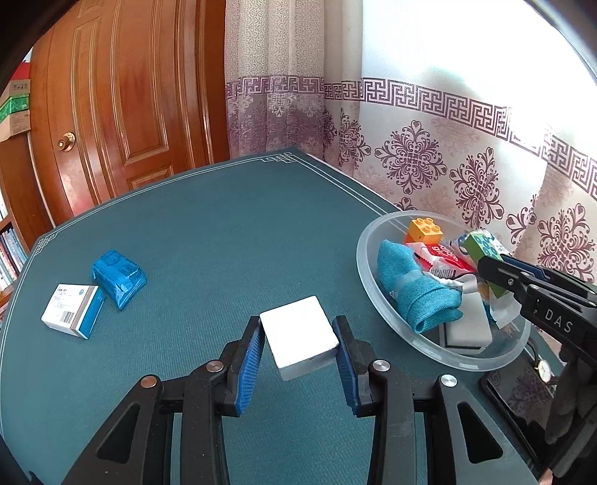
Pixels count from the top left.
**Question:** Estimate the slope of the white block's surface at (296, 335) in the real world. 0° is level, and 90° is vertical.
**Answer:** 6°

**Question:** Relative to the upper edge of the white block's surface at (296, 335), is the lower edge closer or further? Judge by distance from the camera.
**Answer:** closer

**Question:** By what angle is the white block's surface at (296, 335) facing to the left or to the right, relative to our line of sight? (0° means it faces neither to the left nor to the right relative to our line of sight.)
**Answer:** 0°

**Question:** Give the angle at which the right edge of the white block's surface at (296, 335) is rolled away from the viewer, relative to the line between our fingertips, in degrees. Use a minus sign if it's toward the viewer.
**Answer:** 0

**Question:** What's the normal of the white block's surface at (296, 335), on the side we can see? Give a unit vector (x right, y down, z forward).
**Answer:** [0.00, -0.71, -0.70]

